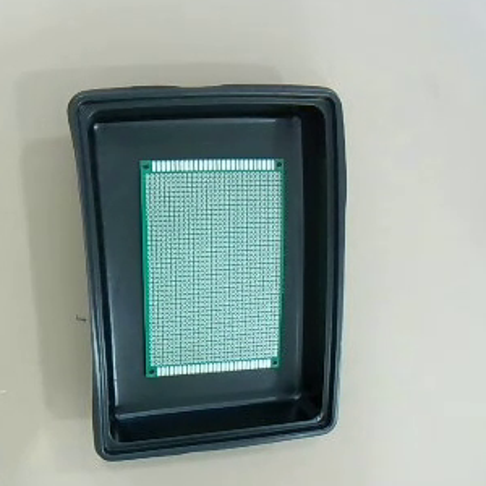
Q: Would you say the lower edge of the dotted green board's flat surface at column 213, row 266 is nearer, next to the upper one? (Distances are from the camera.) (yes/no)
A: No.
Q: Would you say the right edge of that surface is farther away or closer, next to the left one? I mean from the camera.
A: Farther away.
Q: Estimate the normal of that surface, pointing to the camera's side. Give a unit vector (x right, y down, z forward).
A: (0.31, 0.13, -0.94)
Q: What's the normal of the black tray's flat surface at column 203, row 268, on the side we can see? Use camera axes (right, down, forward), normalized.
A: (0.31, 0.13, -0.94)
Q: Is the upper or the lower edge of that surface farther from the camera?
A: Lower.
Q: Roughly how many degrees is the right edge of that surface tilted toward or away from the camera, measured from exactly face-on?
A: 14 degrees away.
